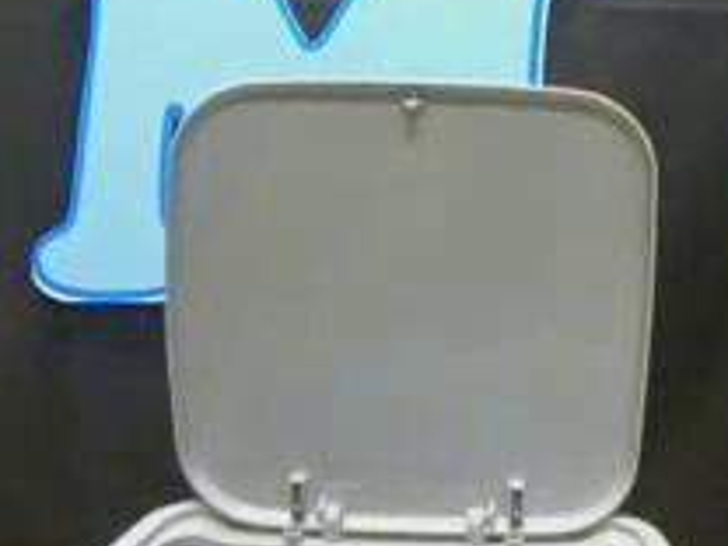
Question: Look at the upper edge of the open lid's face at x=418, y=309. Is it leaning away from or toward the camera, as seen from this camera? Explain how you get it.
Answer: Normal (right, down, forward): [-0.11, 0.17, -0.98]
Result: toward the camera

